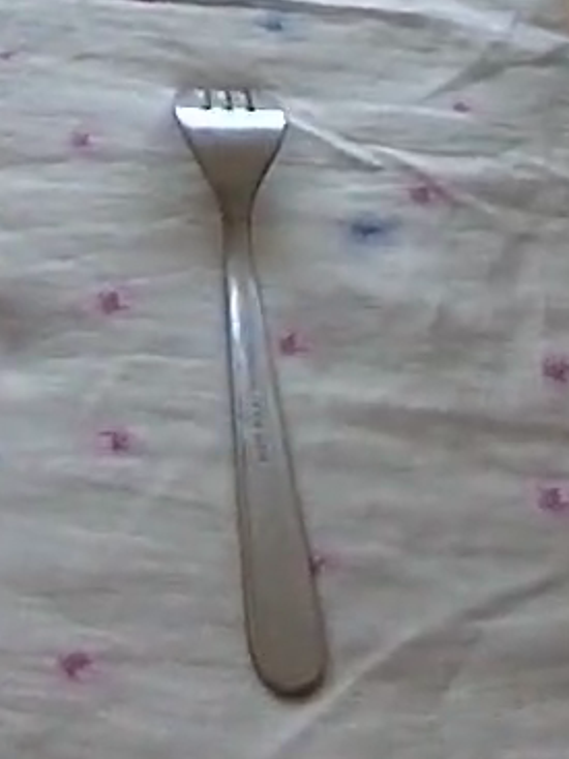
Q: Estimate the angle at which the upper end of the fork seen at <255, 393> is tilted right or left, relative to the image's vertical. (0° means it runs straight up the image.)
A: 7 degrees left
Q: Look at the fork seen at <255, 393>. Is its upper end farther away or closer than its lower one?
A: farther away
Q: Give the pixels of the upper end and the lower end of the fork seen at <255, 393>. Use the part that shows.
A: <222, 86> and <293, 696>
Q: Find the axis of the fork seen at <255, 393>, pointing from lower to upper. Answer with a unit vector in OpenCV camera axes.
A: x=-0.10, y=-0.75, z=0.65
